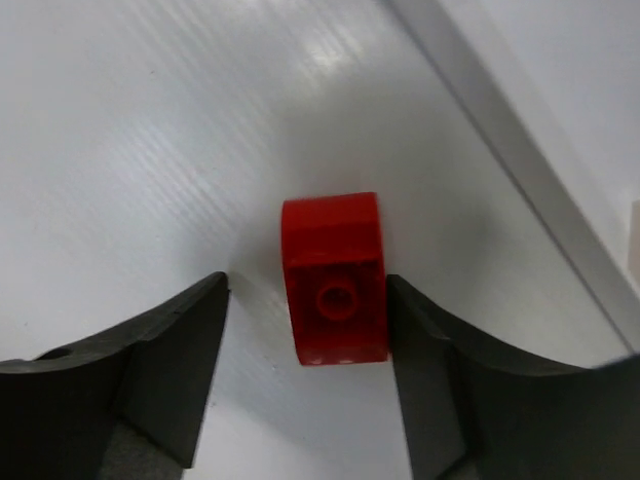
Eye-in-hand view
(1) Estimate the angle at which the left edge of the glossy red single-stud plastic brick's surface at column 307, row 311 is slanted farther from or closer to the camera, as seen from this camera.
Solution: 5 degrees farther.
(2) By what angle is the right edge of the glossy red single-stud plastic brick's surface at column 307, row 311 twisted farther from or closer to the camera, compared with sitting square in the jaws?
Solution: 2 degrees closer.
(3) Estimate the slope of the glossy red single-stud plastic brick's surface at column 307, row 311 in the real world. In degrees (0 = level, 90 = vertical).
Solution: 1 degree.
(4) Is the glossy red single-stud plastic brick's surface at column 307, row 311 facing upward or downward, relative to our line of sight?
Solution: Down.
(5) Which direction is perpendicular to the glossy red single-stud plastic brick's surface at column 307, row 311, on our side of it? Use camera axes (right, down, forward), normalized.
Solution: (-0.04, 0.34, -0.94)
